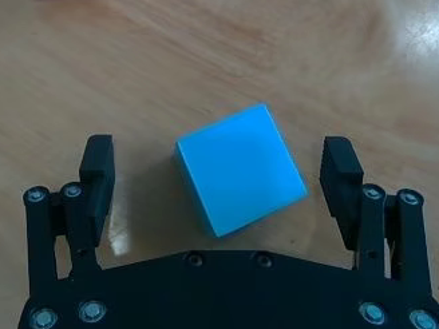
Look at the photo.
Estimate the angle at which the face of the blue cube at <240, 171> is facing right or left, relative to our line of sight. 8 deg right
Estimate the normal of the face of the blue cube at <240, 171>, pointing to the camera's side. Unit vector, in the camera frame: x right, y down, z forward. x=0.10, y=-0.12, z=-0.99
